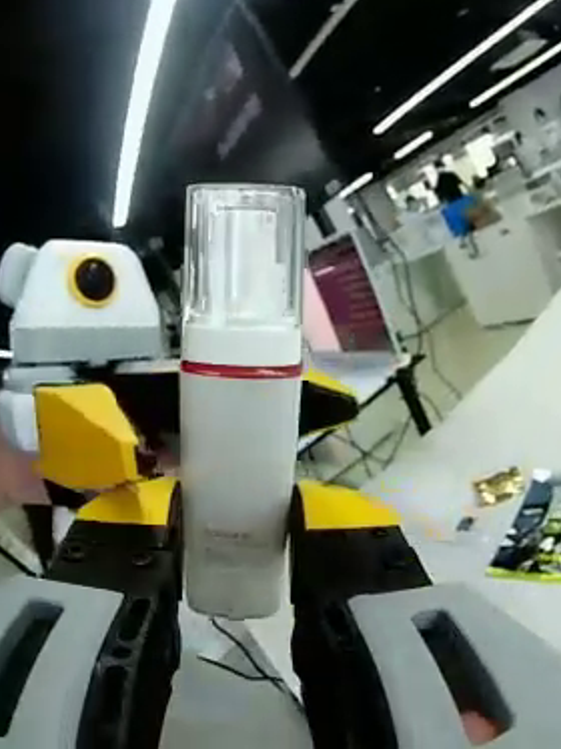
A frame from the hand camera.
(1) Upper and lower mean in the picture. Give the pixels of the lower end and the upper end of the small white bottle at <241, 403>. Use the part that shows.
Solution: <231, 617> and <250, 185>
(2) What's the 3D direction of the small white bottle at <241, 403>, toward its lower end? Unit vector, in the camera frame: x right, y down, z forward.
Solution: x=-0.05, y=0.97, z=0.23
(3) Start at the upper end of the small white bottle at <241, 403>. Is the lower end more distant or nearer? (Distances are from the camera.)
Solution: More distant.
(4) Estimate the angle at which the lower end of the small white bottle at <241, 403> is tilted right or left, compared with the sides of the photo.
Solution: 3 degrees left.
